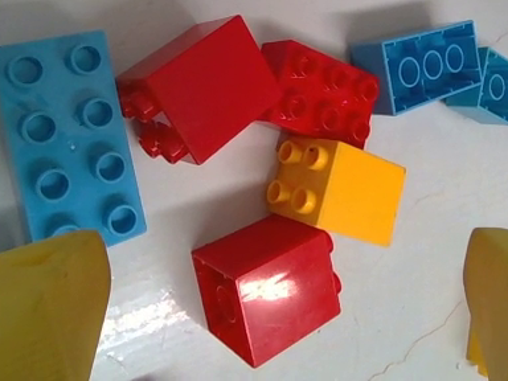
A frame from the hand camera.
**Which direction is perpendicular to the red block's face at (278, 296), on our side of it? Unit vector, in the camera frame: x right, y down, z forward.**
x=0.52, y=0.15, z=-0.84

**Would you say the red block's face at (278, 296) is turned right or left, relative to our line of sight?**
Right

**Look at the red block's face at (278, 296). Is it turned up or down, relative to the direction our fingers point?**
Up

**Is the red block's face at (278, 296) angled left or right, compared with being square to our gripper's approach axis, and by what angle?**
38 degrees right

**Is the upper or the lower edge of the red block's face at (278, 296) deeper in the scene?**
Lower

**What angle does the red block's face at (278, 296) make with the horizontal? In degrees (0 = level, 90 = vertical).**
1 degree

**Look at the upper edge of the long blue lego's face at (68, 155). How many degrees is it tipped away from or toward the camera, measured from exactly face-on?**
6 degrees toward

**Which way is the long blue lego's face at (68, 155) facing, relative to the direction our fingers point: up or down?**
Up

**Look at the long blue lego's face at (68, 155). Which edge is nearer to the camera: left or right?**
Left

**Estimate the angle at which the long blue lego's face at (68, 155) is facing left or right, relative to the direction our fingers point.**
39 degrees right

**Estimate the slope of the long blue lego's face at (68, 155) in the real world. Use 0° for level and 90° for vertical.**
1 degree

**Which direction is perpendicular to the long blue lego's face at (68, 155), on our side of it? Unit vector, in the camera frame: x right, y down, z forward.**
x=0.52, y=0.15, z=-0.84

